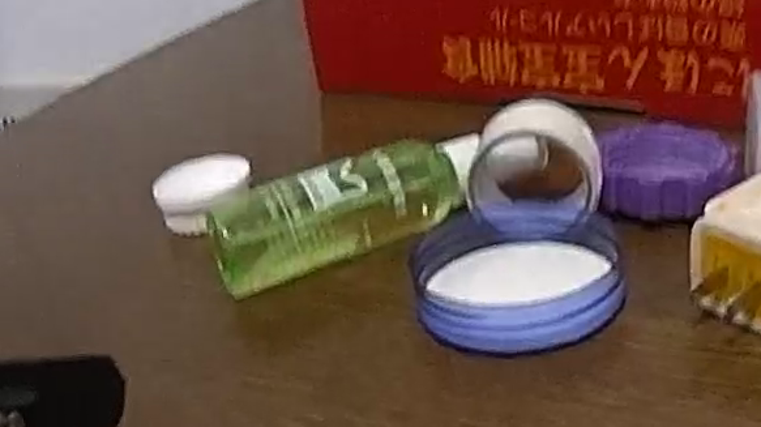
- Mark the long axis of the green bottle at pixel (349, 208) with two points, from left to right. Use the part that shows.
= (214, 257) and (486, 162)
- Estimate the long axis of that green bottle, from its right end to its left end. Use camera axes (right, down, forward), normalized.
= (-0.90, 0.31, -0.32)
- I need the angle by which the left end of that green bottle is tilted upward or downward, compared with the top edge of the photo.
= down by 19 degrees
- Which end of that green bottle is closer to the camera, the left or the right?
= left
